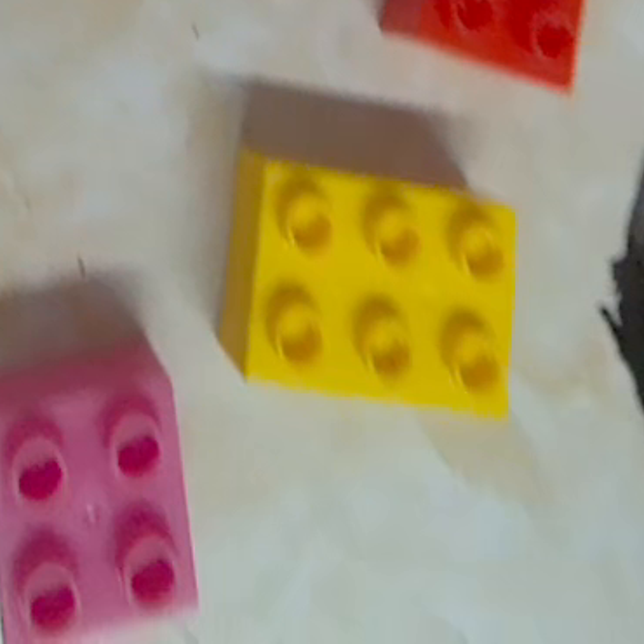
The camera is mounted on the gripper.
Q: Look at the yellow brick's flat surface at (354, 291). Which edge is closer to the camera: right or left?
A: the left edge
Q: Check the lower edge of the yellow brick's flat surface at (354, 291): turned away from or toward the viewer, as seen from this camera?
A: away from the viewer
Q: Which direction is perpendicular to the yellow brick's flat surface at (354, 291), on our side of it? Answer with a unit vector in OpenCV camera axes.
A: x=0.30, y=0.26, z=-0.92
